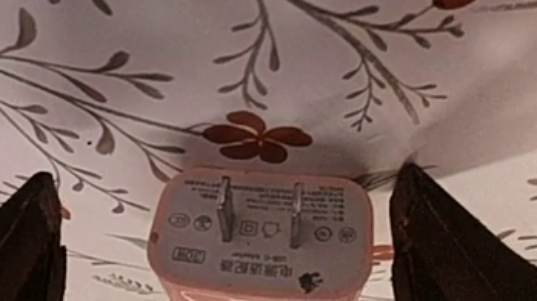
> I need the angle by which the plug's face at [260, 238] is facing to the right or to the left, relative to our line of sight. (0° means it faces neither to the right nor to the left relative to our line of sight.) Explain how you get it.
Normal (right, down, forward): x=-0.01, y=-0.53, z=-0.84
Result: left by 1 degree
